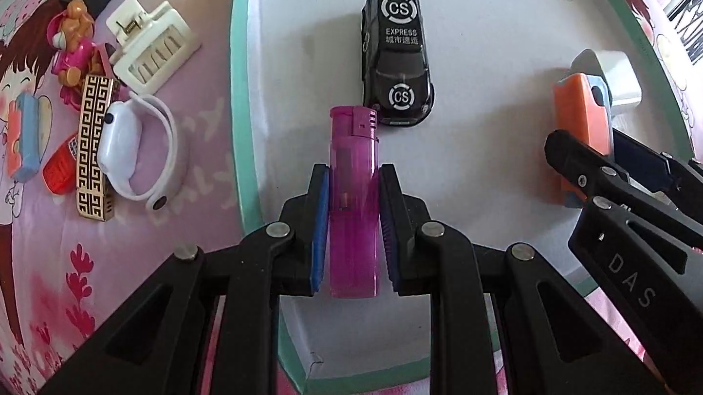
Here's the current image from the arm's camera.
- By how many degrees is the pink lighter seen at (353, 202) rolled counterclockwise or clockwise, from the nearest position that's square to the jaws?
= 1 degree clockwise.
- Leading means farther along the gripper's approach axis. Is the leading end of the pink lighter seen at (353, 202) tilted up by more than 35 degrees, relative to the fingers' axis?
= Yes.
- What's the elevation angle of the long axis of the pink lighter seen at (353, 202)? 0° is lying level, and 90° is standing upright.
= 7 degrees.
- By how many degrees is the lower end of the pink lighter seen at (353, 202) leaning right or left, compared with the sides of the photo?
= 1 degree left.
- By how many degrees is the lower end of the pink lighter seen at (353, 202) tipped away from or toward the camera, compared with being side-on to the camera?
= 2 degrees away.
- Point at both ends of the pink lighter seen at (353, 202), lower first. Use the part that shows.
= (352, 298) and (354, 106)
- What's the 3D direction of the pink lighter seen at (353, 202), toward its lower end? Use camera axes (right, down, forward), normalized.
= [-0.01, 1.00, 0.02]
